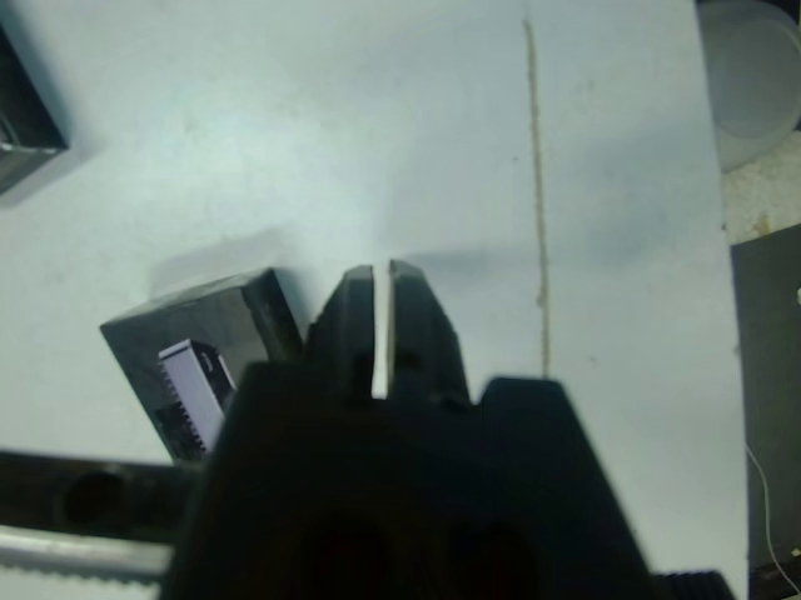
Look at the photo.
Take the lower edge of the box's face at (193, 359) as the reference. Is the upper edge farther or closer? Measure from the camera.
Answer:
Closer.
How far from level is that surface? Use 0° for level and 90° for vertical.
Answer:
3 degrees.
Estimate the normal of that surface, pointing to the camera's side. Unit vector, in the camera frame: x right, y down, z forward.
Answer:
x=0.02, y=0.30, z=-0.95
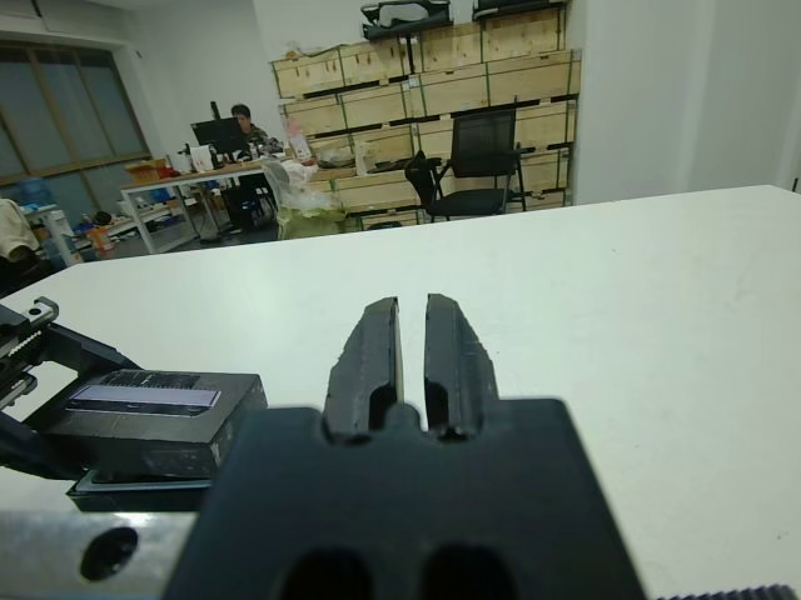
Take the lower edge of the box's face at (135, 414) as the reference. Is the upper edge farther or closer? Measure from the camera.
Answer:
Farther.
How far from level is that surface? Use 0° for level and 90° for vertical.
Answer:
7 degrees.
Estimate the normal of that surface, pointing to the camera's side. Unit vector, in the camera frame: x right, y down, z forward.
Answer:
x=-0.07, y=-0.87, z=-0.50
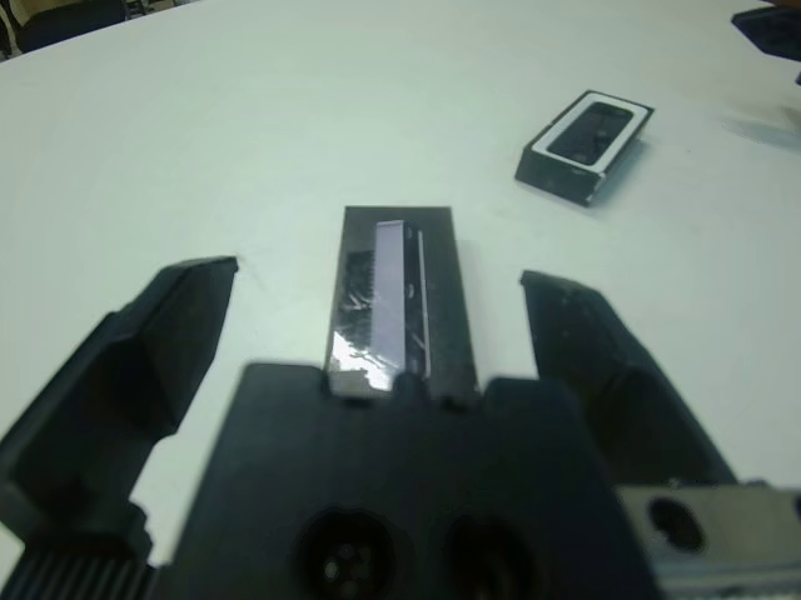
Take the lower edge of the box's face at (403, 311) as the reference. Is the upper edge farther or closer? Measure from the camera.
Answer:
Farther.
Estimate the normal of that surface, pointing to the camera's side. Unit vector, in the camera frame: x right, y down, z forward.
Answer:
x=0.02, y=-0.62, z=-0.79
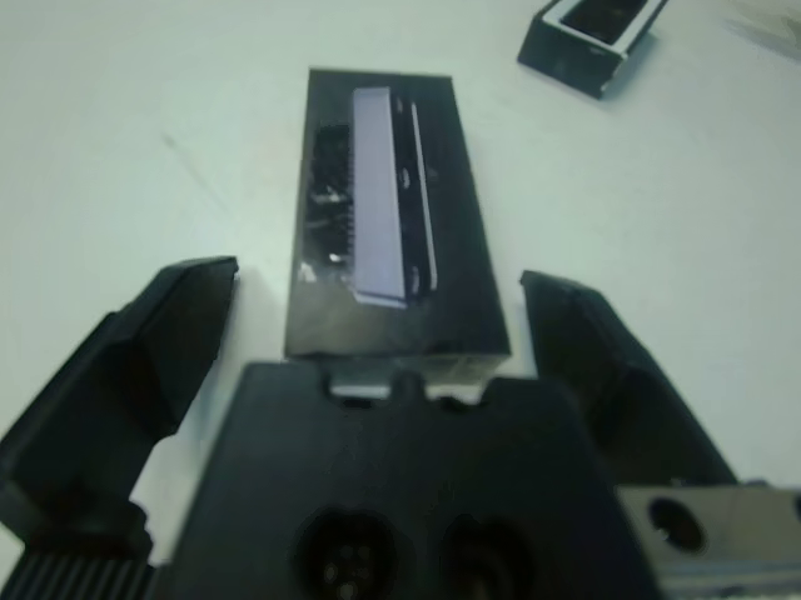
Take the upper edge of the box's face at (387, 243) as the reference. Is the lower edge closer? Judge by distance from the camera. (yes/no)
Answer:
Yes.
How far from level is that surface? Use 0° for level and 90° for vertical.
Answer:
1 degree.
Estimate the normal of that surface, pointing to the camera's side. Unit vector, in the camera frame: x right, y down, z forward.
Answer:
x=0.12, y=-0.46, z=-0.88
